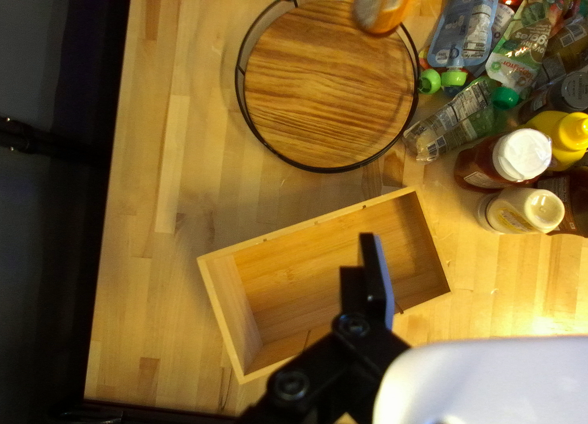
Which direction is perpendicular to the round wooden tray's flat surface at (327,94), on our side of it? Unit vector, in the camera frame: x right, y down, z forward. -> [-0.11, -0.03, -0.99]
